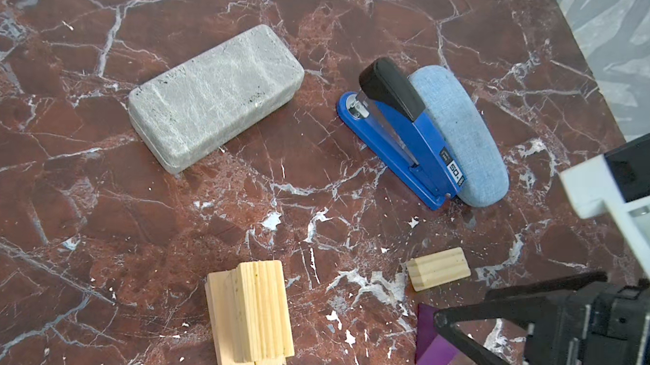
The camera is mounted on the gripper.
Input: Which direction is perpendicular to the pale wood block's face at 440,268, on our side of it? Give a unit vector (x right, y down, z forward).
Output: [0.43, -0.45, -0.78]
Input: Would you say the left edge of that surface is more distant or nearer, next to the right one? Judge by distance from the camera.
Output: Nearer
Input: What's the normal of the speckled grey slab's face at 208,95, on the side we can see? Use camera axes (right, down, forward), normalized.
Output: [0.44, -0.45, -0.78]
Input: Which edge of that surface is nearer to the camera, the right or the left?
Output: The left edge
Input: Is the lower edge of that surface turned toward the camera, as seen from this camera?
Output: Yes
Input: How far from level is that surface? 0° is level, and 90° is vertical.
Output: 1°
